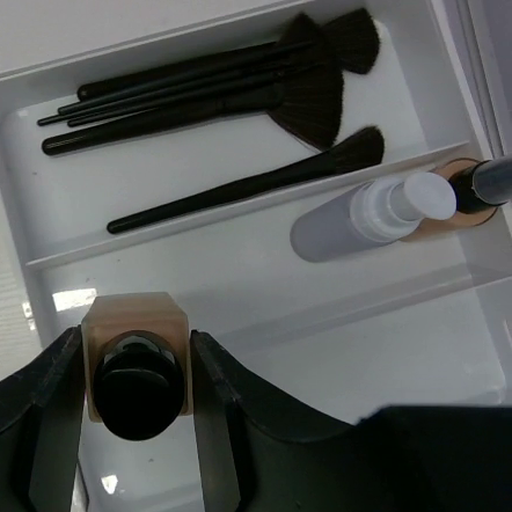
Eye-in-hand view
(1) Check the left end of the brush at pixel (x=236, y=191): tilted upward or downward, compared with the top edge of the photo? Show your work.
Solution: Ends: left (x=107, y=230); right (x=385, y=146)
Result: Downward.
